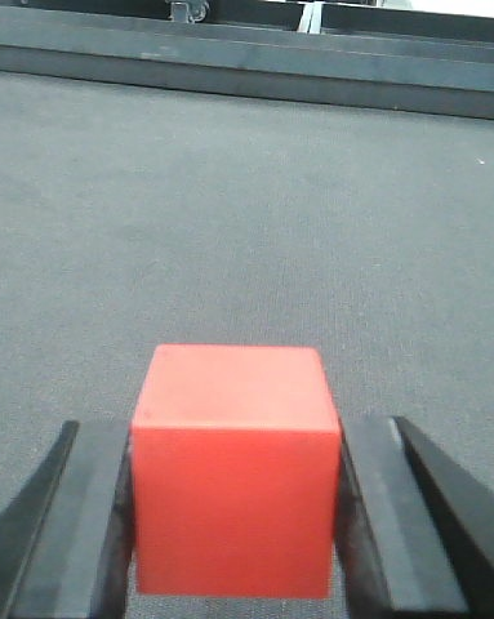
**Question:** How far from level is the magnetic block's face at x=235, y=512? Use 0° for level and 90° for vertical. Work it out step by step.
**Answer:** Normal (right, down, forward): x=0.05, y=0.37, z=-0.93
Up: x=0.07, y=-0.81, z=-0.58
Result: 76°

